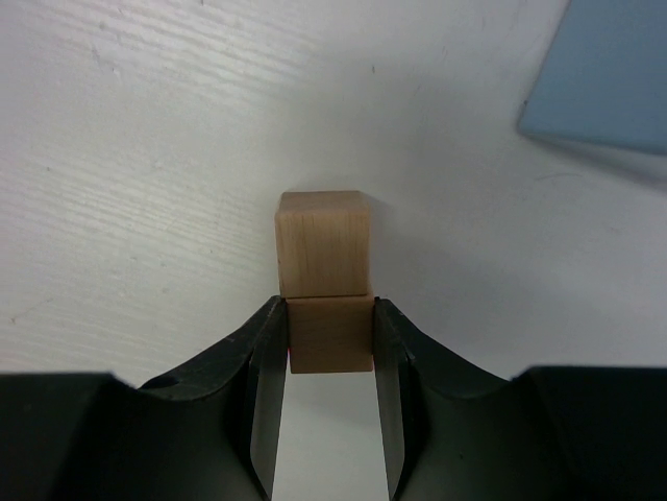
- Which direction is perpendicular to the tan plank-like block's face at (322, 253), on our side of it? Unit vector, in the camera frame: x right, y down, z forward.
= [0.02, 0.32, -0.95]
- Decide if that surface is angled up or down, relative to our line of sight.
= down
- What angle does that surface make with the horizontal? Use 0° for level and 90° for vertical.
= 3 degrees
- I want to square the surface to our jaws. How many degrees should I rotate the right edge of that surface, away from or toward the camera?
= turn it toward the camera by 1 degree
